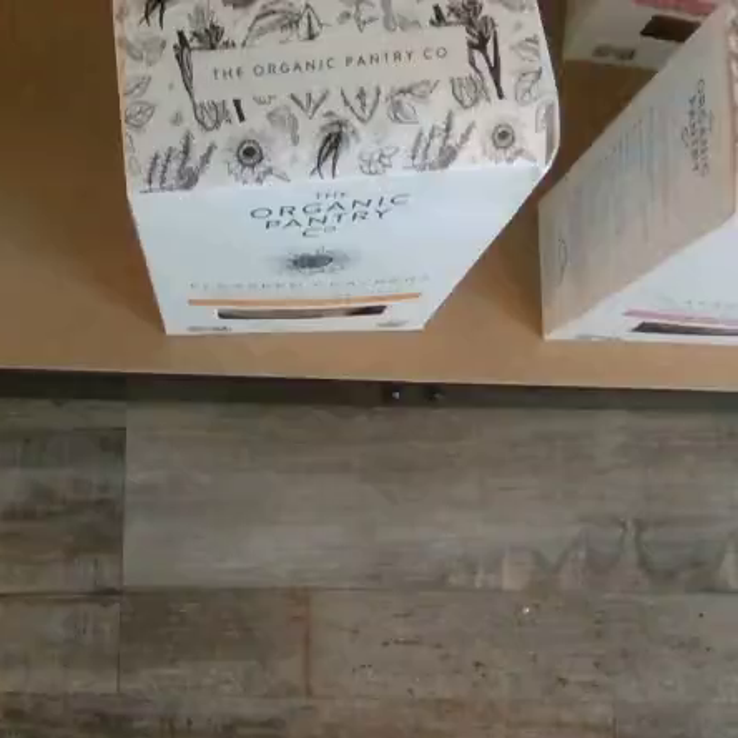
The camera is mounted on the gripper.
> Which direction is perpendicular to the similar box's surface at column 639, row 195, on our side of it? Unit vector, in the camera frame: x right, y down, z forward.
(-0.99, 0.00, -0.13)
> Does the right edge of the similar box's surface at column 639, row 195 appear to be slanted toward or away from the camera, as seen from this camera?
Toward
